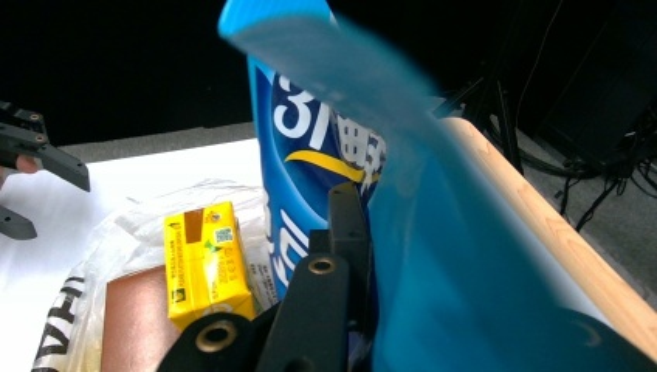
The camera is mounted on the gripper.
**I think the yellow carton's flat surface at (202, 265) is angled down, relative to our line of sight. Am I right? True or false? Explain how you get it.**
Normal (right, down, forward): x=0.00, y=-0.65, z=-0.76
Result: False

